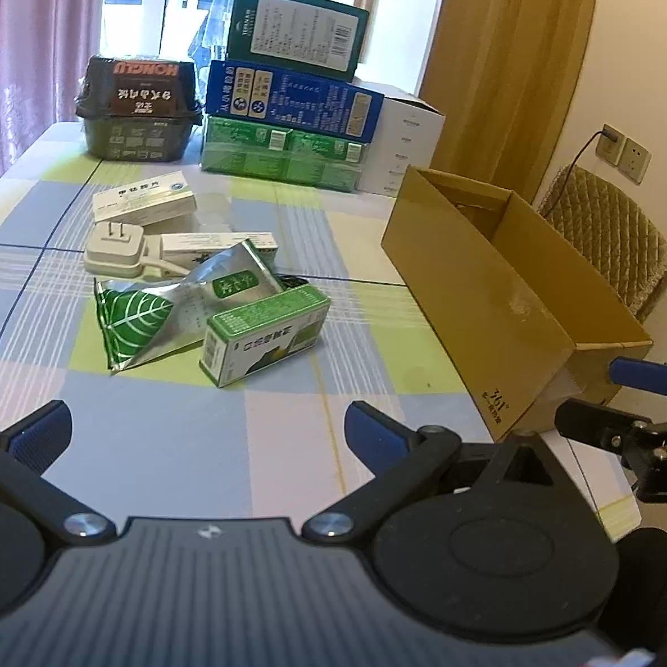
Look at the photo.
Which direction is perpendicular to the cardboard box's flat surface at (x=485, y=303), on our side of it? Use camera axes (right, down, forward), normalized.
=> x=-0.91, y=0.00, z=-0.41
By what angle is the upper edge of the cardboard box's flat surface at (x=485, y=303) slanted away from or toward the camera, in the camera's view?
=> 1° away from the camera
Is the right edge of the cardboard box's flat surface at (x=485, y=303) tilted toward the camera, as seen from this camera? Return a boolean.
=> true
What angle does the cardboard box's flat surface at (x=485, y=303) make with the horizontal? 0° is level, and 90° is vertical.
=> 88°
